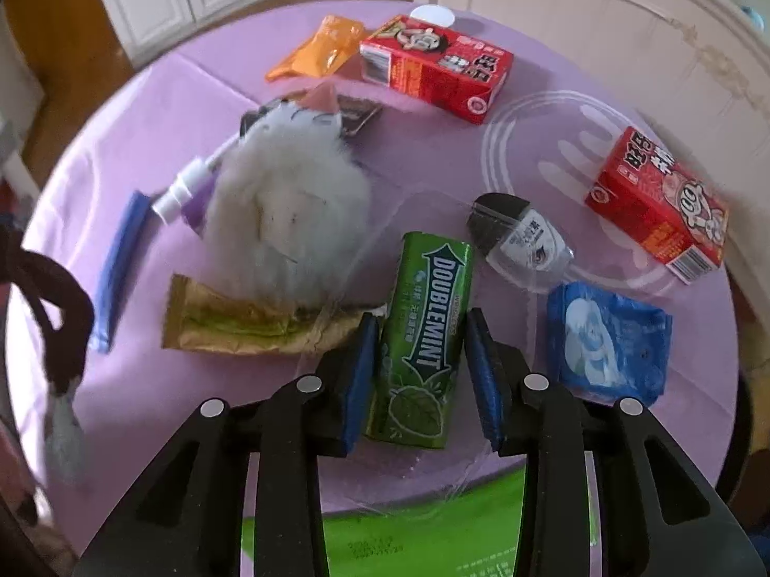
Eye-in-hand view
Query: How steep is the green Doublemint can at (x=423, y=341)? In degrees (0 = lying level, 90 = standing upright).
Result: 1 deg.
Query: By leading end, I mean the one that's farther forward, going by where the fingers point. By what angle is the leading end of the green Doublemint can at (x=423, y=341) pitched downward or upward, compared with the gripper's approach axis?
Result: Upward by 53 deg.
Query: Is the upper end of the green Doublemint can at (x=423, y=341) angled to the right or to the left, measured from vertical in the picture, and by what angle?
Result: To the right by 10 deg.
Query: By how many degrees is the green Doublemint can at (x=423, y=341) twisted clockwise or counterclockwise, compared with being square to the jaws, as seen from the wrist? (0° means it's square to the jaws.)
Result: Clockwise by 13 deg.
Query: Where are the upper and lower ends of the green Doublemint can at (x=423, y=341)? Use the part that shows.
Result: (x=441, y=235) and (x=403, y=444)
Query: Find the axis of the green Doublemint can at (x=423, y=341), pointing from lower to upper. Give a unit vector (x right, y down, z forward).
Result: (0.21, -0.95, 0.24)
